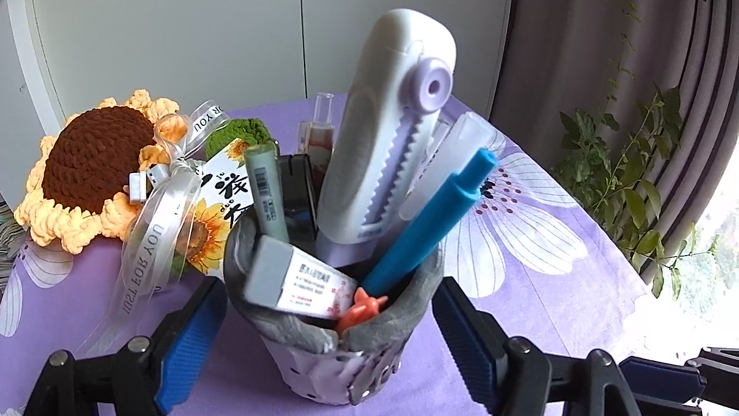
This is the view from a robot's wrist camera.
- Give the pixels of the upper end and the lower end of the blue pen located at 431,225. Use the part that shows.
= 492,153 and 367,293
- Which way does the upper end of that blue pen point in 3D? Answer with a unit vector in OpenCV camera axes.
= (0.47, -0.67, -0.57)
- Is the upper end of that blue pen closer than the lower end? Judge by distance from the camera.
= Yep
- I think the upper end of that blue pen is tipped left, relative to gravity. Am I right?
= Nope
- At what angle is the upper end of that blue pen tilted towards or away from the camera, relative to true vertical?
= Away from the camera by 11 deg
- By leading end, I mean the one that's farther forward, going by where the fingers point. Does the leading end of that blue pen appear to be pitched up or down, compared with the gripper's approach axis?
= Down
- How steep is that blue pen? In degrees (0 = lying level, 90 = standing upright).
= 66 deg
